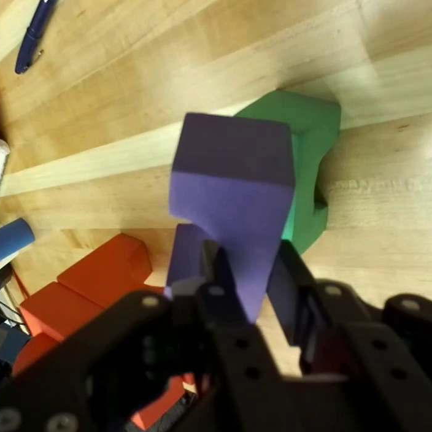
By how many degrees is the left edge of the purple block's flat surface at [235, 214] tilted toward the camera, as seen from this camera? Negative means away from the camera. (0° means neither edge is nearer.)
-7
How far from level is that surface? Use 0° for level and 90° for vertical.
31 degrees
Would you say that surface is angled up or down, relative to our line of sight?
Down
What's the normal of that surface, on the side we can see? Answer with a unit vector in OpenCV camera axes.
x=-0.13, y=0.53, z=-0.84
